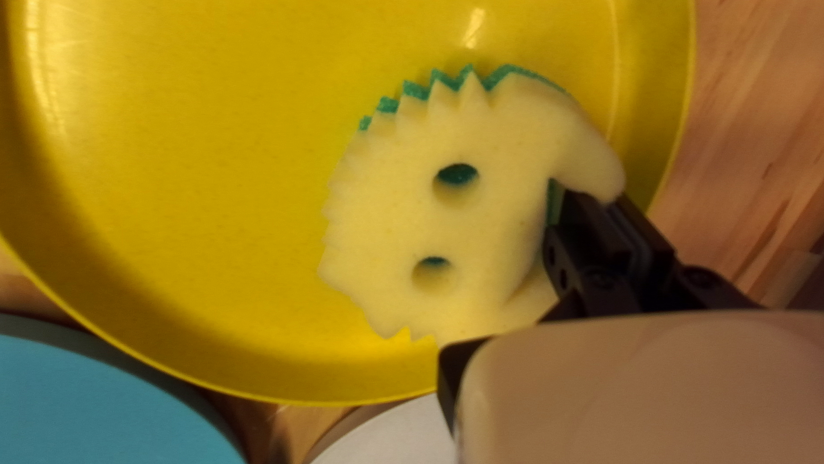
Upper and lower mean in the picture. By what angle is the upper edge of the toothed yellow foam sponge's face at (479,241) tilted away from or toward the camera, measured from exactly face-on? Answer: 27 deg toward
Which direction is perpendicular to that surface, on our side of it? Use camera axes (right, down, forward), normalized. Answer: [0.02, 0.42, -0.91]
